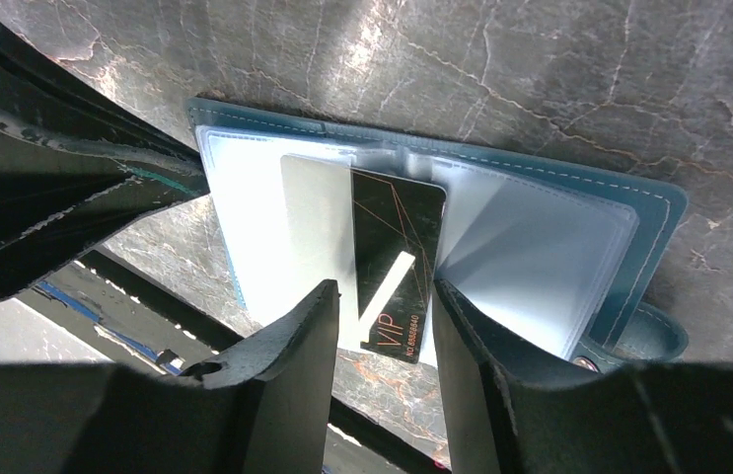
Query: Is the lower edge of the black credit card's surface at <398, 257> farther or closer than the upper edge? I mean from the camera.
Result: farther
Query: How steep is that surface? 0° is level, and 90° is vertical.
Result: 5°
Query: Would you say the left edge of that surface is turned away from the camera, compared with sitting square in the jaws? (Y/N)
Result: Y
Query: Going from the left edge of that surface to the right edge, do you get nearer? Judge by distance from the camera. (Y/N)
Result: Y
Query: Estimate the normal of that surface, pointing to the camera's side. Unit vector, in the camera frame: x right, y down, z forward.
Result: x=-0.35, y=0.56, z=-0.76
